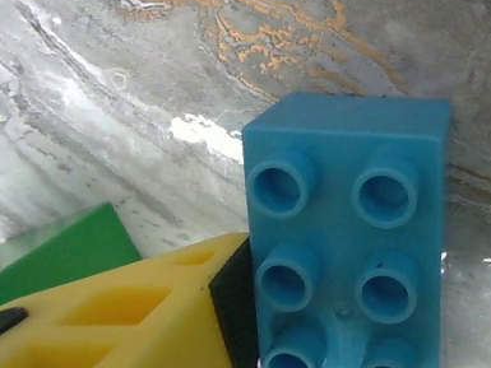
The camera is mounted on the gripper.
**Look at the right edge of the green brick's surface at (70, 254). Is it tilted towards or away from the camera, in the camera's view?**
away from the camera

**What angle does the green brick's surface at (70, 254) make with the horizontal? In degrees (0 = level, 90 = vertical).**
88°

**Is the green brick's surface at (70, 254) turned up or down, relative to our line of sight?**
up

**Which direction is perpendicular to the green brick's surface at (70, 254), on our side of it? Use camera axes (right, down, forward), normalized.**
(0.80, -0.27, -0.54)

